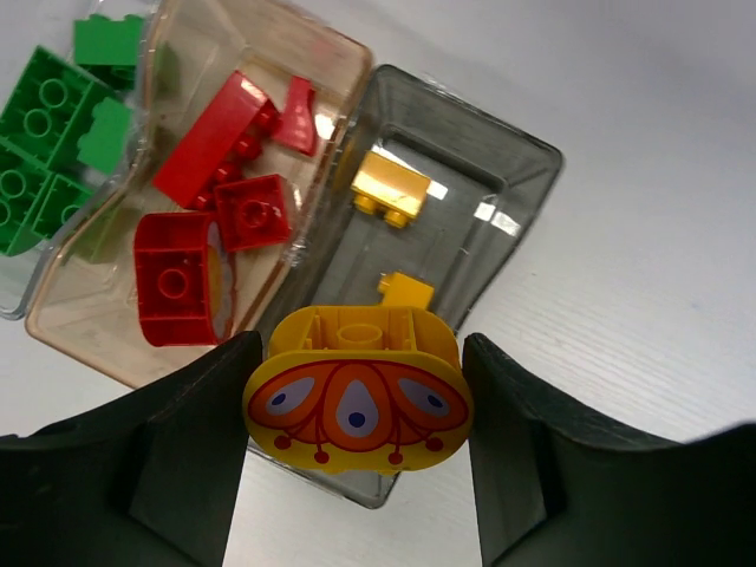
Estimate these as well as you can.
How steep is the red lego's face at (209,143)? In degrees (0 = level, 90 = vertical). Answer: 3°.
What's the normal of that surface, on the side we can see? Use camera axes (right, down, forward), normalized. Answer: x=0.05, y=0.09, z=-0.99
